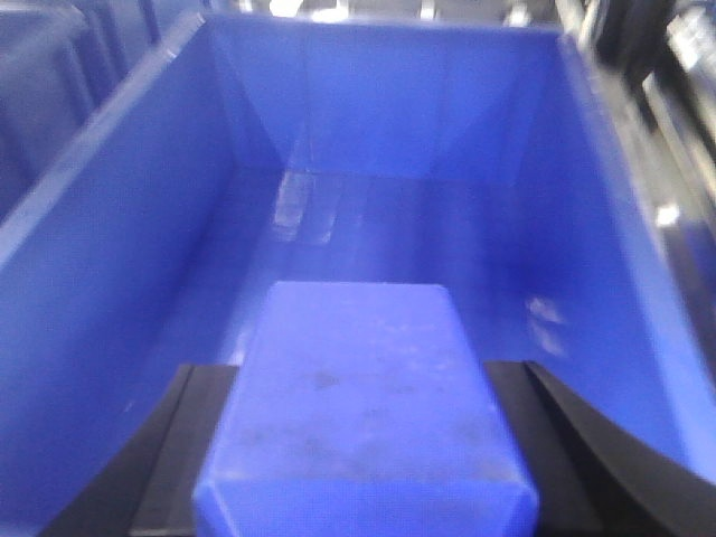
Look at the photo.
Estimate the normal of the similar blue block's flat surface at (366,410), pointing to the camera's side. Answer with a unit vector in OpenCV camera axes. (0.00, -0.92, -0.40)
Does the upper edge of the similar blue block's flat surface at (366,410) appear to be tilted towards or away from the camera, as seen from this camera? away
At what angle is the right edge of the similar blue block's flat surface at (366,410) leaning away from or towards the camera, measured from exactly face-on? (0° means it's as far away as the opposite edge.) 1 deg away
